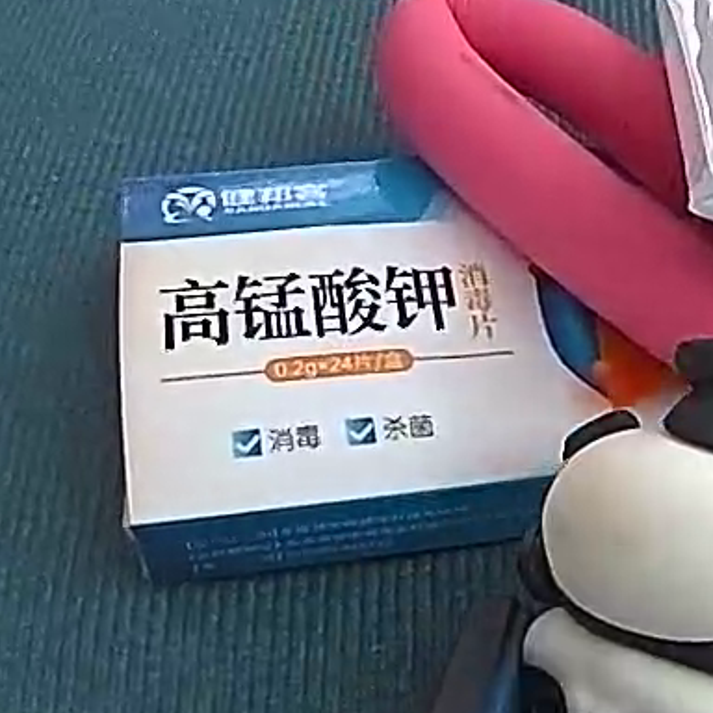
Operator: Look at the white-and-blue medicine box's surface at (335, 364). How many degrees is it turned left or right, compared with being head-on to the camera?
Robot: 2° right
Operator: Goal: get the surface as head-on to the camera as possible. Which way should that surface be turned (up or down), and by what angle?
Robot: Turn it 31° down
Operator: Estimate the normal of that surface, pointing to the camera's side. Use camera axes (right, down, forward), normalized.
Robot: [0.04, -0.52, -0.85]
